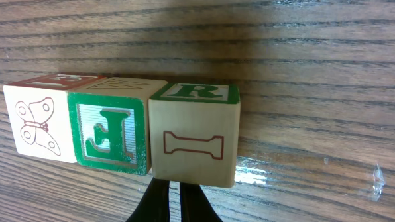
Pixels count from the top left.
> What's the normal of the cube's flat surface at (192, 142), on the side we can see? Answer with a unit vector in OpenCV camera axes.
(-0.09, 0.32, -0.94)
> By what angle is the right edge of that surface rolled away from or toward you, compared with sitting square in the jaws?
Toward me by 9°.
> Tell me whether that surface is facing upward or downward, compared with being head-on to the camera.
Downward.
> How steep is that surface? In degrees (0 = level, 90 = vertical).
3°.
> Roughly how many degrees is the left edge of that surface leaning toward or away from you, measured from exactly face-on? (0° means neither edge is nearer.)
Away from me by 8°.
